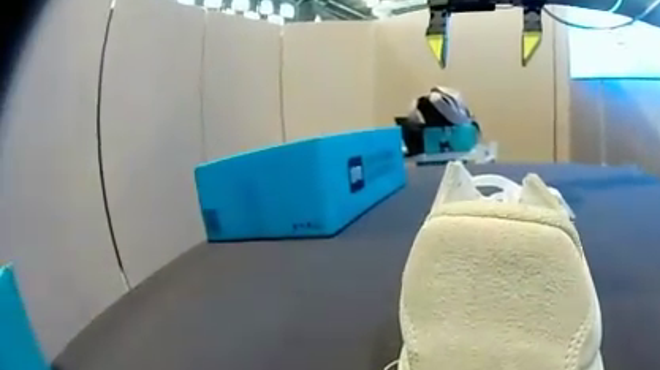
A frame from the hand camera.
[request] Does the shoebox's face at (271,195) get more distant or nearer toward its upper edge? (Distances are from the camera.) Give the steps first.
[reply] Normal (right, down, forward): x=-0.48, y=0.22, z=-0.85
Result: nearer
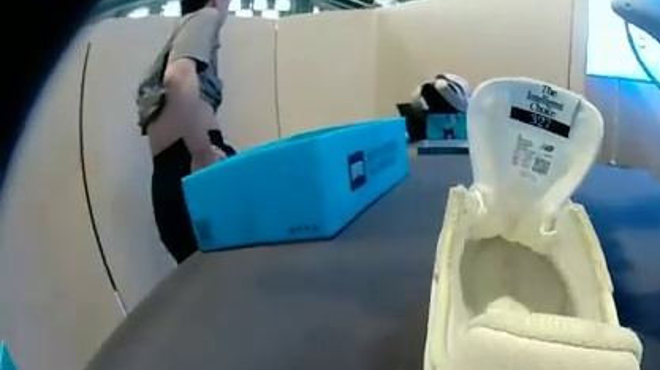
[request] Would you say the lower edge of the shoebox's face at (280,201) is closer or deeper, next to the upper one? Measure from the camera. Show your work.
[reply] Normal (right, down, forward): x=-0.46, y=0.28, z=-0.85
Result: deeper
